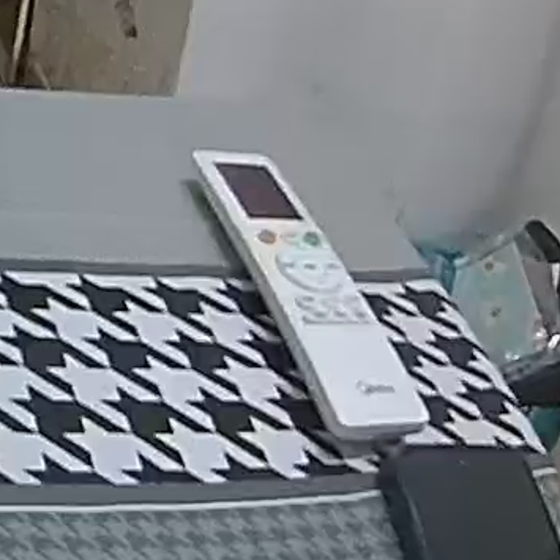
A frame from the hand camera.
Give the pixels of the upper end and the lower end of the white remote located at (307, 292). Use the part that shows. (213, 137) and (389, 452)
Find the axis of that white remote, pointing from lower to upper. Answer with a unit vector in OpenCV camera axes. x=-0.39, y=-0.61, z=0.69
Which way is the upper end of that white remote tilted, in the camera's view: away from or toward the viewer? Away
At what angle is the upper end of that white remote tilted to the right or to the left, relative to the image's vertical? 29 degrees left
